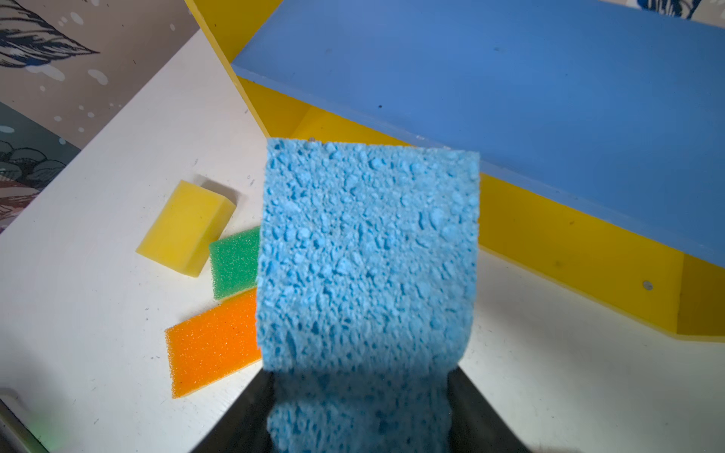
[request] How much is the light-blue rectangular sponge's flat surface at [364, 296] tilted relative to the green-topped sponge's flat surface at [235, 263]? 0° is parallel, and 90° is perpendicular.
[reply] 15 degrees
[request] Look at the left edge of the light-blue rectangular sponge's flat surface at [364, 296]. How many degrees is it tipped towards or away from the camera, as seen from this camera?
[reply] 1 degree towards
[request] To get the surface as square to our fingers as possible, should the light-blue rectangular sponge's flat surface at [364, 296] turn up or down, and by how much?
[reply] turn it 32 degrees down
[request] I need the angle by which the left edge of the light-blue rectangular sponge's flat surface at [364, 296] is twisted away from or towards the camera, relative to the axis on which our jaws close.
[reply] 0 degrees
